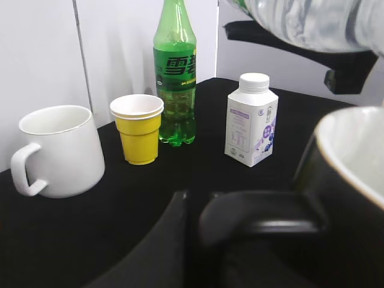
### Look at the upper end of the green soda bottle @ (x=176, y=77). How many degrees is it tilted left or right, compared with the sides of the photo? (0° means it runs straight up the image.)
3 degrees left

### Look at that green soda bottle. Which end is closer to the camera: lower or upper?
Upper

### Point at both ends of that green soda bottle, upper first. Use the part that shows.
(x=173, y=0) and (x=179, y=146)

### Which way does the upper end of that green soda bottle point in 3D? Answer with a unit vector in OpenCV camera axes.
(-0.02, -0.86, -0.51)

